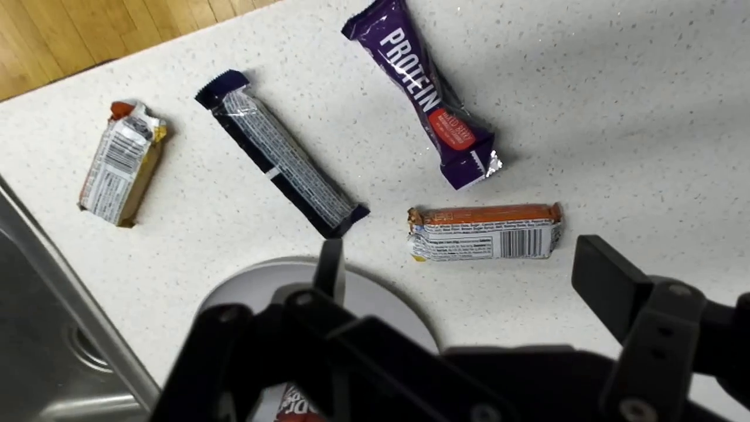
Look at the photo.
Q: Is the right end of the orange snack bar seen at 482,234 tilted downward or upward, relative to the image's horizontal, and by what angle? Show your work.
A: Ends: right 563,229; left 408,238
Result: 3° up
